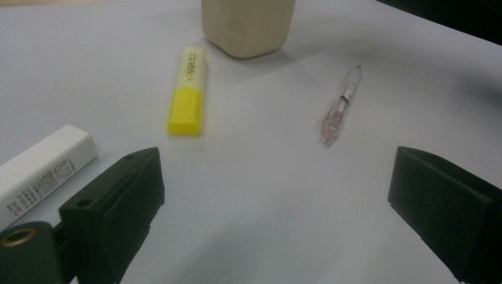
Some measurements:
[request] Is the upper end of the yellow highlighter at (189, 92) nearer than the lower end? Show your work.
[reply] Ends: upper (195, 47); lower (183, 135)
Axis, lower to upper (right, down, forward): (-0.08, -0.72, 0.69)
Result: no
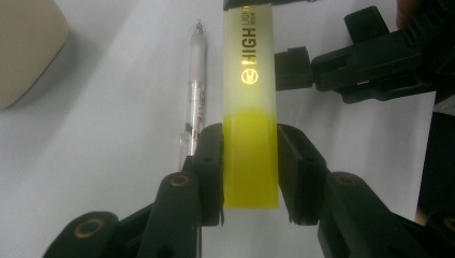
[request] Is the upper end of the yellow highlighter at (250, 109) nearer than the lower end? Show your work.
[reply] Ends: upper (248, 5); lower (251, 208)
Axis, lower to upper (right, down, forward): (0.01, -0.98, 0.21)
Result: no
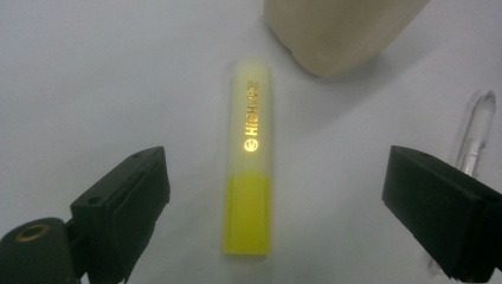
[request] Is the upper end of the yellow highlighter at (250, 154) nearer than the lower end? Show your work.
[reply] Ends: upper (254, 58); lower (246, 254)
Axis, lower to upper (right, down, forward): (0.04, -0.93, 0.37)
Result: no
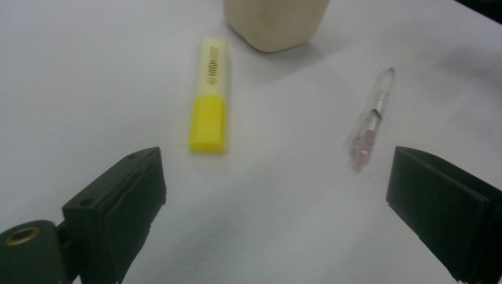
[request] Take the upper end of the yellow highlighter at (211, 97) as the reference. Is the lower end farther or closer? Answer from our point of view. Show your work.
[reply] Ends: lower (206, 152); upper (216, 38)
Axis, upper to lower (right, down, forward): (0.03, 0.81, -0.58)
Result: closer
